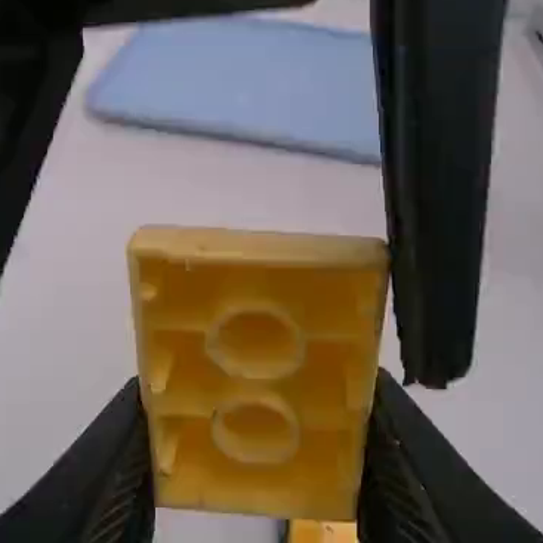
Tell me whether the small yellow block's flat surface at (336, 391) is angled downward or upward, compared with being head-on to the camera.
Downward

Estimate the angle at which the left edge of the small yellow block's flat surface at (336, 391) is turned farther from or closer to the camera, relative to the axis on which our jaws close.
3° farther from the camera

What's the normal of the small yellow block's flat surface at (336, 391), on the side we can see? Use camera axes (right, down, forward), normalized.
[-0.03, 0.52, -0.85]

